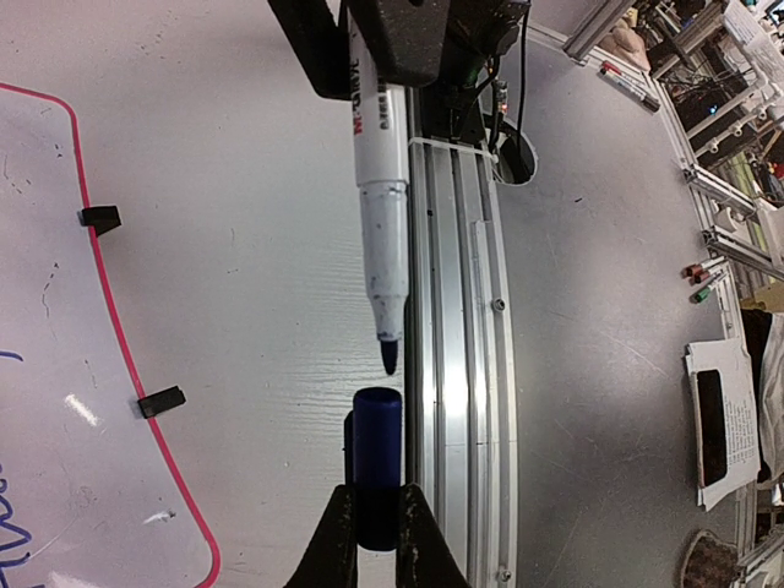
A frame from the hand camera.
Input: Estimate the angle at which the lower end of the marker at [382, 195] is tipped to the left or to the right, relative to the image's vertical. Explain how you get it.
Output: Ends: lower [397, 373]; upper [366, 17]
Result: 5° right
